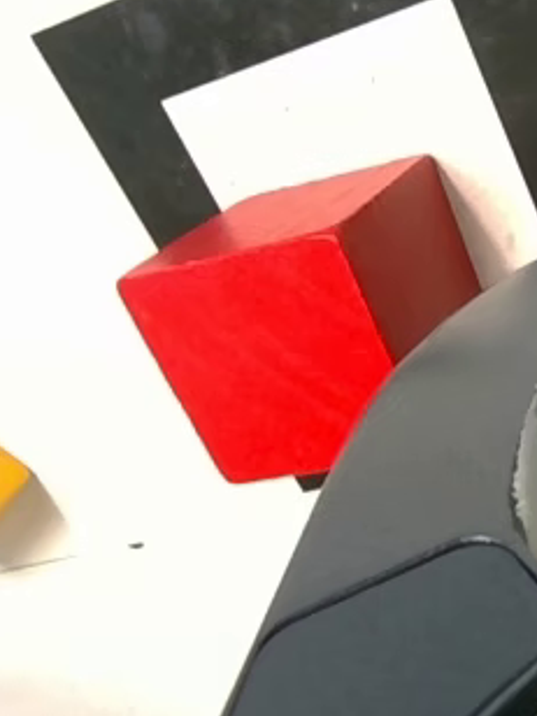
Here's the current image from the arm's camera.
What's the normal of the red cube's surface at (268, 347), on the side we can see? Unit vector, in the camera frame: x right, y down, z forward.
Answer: x=-0.46, y=0.46, z=-0.76
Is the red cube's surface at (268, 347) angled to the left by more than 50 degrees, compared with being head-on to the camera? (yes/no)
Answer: no
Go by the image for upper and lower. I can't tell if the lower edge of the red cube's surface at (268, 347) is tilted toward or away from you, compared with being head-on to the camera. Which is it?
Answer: away from me
